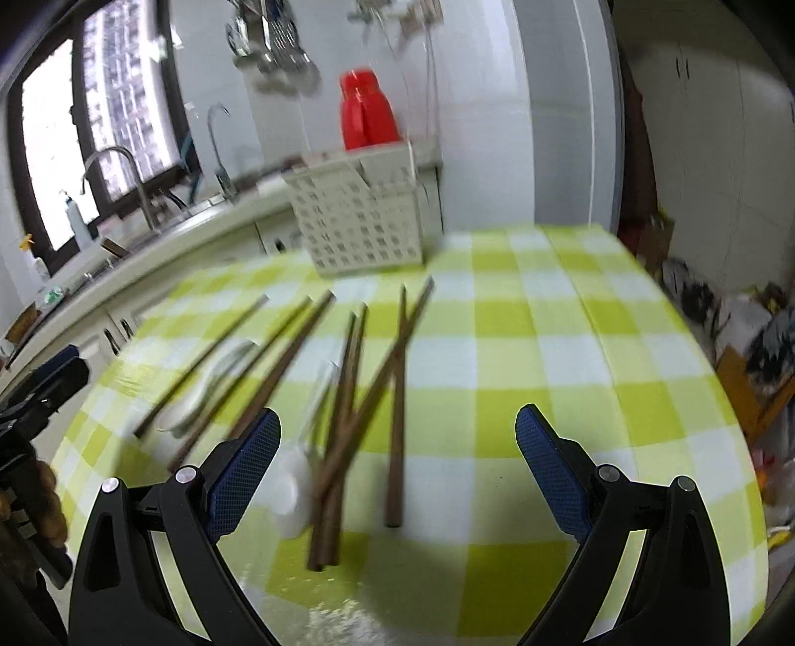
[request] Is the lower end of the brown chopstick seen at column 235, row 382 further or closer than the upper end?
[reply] closer
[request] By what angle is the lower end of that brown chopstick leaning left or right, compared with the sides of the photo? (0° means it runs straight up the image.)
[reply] 39° left
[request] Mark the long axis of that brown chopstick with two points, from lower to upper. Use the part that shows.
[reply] column 169, row 471 and column 309, row 298
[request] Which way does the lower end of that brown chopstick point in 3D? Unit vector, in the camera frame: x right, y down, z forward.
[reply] x=-0.37, y=0.63, z=-0.68
